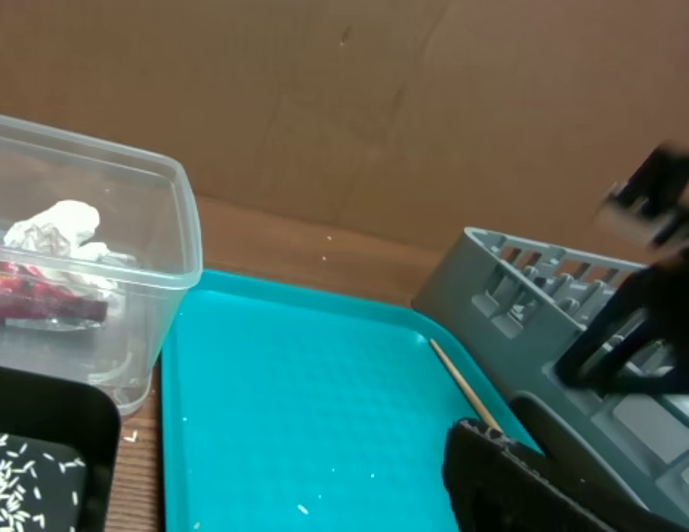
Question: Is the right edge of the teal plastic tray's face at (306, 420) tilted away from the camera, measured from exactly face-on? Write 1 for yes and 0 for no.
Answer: 1

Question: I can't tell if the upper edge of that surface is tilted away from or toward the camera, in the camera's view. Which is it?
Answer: Away

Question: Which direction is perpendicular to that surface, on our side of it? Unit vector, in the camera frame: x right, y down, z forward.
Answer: x=0.41, y=-0.81, z=-0.41

